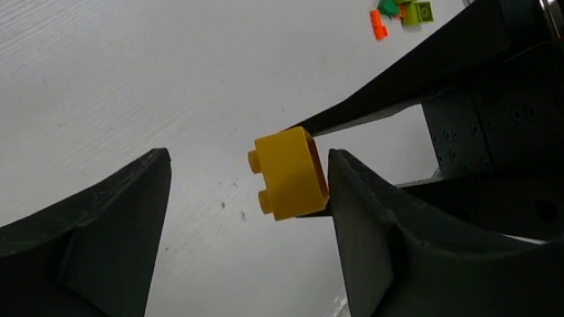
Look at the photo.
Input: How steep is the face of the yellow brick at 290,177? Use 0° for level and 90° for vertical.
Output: 44°.
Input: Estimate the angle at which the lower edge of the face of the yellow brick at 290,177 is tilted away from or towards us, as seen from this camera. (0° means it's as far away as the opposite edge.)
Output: 4° away from us.
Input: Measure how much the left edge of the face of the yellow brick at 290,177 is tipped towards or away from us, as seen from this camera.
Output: 6° away from us.
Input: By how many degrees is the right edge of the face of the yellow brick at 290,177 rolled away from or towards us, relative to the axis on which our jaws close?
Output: 9° towards us.
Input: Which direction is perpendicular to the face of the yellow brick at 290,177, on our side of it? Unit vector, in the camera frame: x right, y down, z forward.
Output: x=-0.12, y=0.03, z=-0.99
